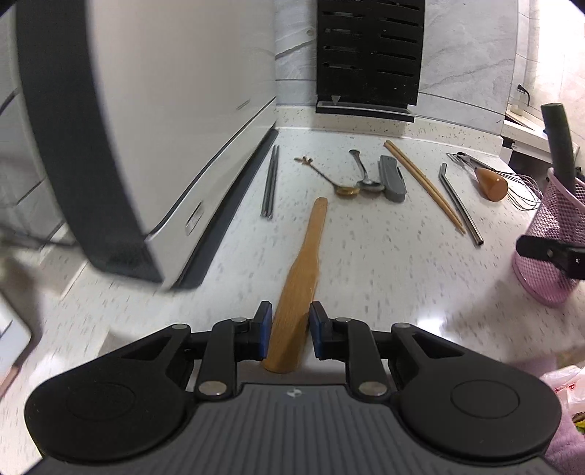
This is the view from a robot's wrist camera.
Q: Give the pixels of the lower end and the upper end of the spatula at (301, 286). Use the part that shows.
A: (277, 373) and (322, 197)
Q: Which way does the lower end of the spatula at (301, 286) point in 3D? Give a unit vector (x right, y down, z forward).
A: [-0.21, 0.62, -0.76]
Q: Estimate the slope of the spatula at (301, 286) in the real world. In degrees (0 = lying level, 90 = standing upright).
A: 1°
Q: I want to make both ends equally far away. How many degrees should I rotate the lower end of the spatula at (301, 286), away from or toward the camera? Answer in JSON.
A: {"turn": "away", "degrees": 46}
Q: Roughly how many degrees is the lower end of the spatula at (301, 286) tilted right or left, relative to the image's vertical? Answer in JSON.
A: {"direction": "left", "degrees": 14}
